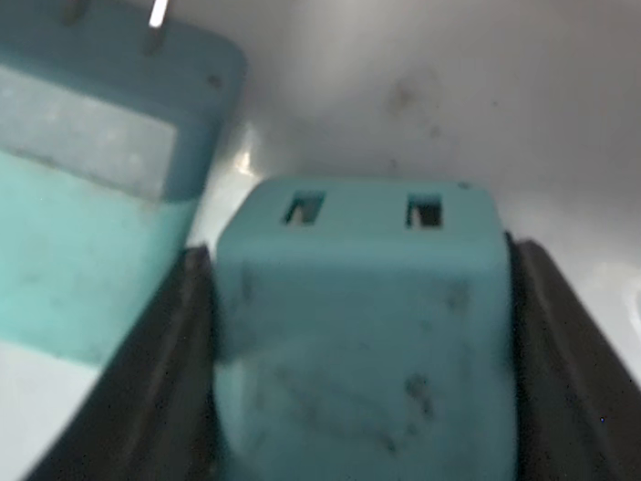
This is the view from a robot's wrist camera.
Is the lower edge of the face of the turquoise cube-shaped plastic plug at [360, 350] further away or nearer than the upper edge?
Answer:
Further away
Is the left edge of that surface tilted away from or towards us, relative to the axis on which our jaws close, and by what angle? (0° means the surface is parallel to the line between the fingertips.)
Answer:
4 degrees away from us
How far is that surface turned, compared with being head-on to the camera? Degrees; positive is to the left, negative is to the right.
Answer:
2
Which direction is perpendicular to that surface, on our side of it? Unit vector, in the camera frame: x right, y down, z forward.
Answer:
(-0.08, 0.35, -0.93)
